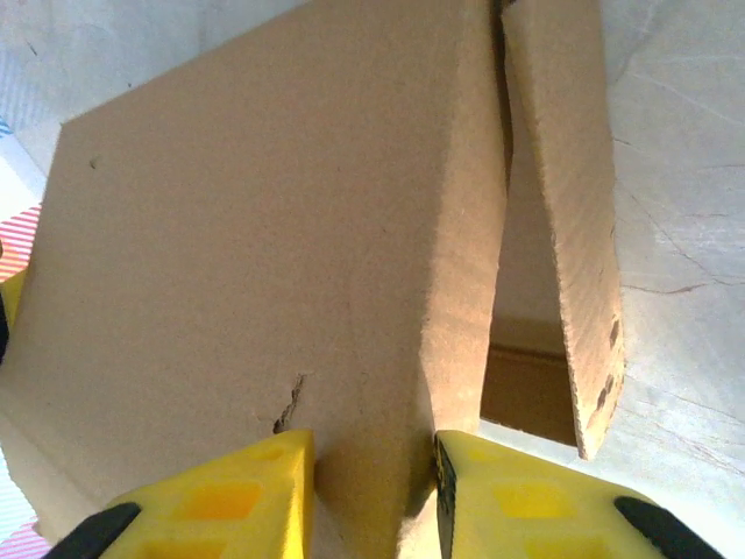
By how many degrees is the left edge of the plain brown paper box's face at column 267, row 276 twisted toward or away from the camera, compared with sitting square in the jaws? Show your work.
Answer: Normal (right, down, forward): x=-0.62, y=-0.14, z=-0.77
Line between the fingertips: x=1.00, y=-0.01, z=0.00
Result: 38° away.
